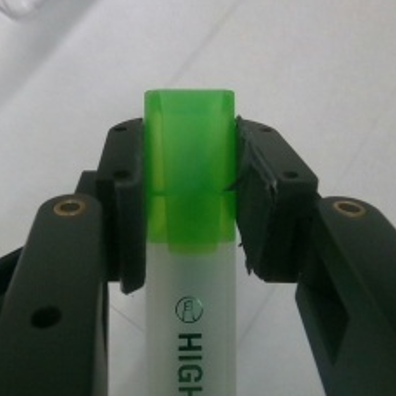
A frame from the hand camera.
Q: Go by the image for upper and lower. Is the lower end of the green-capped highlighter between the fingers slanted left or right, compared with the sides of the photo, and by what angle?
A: Right by 1°
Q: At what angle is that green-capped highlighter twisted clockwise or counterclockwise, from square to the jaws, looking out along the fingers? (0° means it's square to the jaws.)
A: Counterclockwise by 1°
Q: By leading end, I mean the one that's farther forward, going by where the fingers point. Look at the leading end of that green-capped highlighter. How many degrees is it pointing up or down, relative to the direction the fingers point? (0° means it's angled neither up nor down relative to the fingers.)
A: Up by 73°
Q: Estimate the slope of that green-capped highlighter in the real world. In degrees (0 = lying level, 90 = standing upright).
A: 17°
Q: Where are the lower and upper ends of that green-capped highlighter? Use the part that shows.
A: (192, 395) and (187, 89)
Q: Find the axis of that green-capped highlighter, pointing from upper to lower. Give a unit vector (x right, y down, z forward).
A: x=0.02, y=1.00, z=0.03
